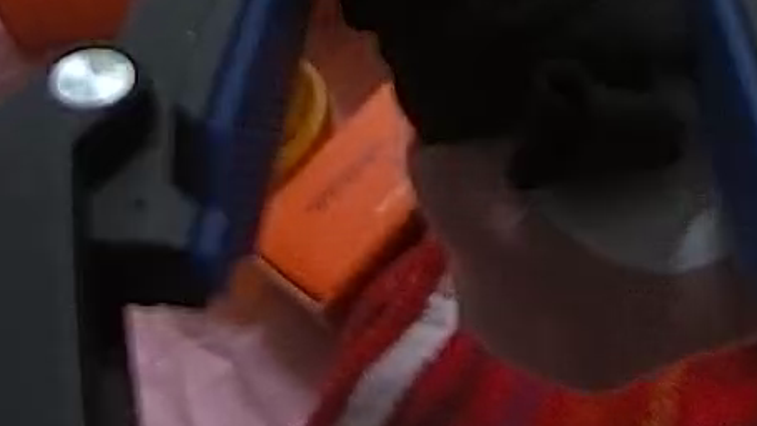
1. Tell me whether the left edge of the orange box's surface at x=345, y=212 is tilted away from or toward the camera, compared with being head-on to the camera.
Away from the camera
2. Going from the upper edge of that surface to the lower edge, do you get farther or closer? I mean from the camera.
Closer
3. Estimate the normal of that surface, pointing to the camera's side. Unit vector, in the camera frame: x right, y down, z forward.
(-0.19, -0.46, -0.87)
